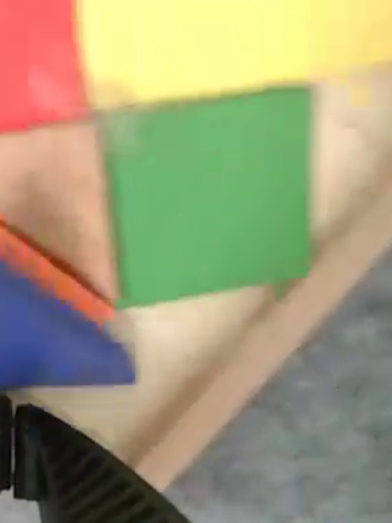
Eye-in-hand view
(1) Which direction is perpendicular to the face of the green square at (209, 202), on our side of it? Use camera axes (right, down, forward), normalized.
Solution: [0.30, 0.23, -0.93]
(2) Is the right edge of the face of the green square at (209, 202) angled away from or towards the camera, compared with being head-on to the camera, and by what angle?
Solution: 19° away
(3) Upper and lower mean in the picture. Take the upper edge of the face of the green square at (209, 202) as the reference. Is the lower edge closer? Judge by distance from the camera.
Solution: no
